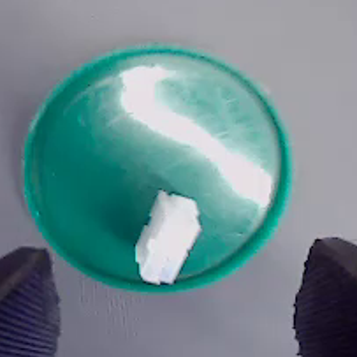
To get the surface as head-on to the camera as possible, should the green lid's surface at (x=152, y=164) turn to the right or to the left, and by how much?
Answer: 0°
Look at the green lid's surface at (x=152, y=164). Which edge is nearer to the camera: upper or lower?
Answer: The upper edge
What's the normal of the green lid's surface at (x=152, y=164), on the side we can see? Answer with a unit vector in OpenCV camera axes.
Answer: (0.04, 0.23, -0.97)
